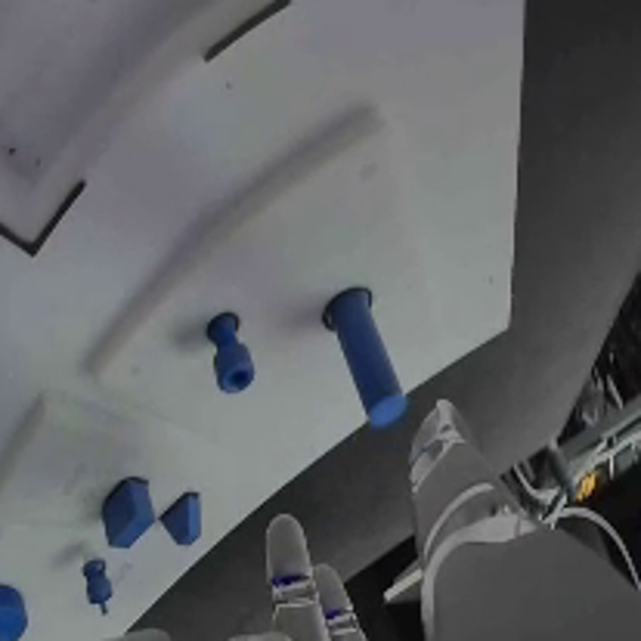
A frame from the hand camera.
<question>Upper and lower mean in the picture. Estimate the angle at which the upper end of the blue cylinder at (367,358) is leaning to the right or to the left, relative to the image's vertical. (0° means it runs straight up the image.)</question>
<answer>to the left by 22 degrees</answer>
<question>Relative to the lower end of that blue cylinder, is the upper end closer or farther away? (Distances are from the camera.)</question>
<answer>farther away</answer>
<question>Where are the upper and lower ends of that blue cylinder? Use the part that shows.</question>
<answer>(341,293) and (393,422)</answer>
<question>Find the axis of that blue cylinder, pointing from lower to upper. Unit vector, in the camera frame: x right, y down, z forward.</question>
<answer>x=-0.32, y=-0.70, z=0.64</answer>
